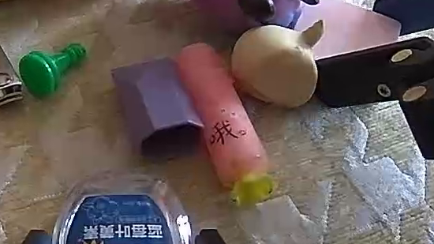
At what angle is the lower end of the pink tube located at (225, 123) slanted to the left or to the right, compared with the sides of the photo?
21 degrees right

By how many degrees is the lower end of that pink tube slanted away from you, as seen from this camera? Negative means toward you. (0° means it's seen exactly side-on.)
-31

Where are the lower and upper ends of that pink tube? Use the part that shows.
(255, 203) and (194, 43)

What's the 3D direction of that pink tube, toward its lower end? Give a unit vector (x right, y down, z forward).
[0.30, 0.80, -0.52]

